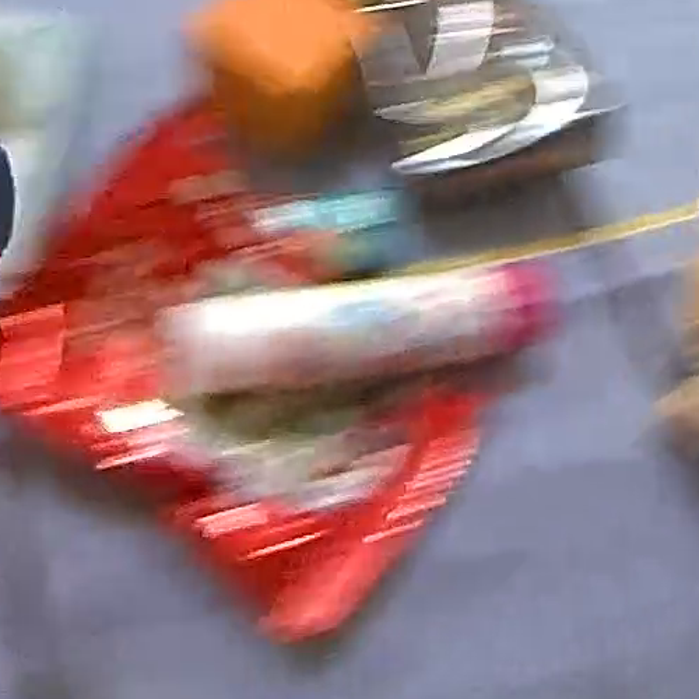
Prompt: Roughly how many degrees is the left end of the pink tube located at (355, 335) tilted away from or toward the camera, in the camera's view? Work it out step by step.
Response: Ends: left (158, 355); right (550, 299)
Axis, right to left (right, down, forward): (-0.95, 0.15, -0.27)
Result: 17° toward

